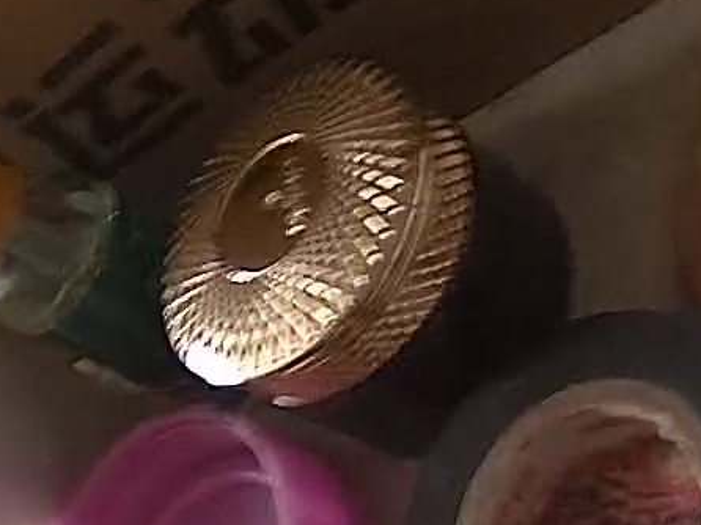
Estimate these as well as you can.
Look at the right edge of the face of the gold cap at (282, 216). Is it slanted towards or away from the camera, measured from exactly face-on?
towards

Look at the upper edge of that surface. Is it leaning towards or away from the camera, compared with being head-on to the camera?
away

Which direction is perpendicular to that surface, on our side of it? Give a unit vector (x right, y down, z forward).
[-0.66, -0.35, -0.67]

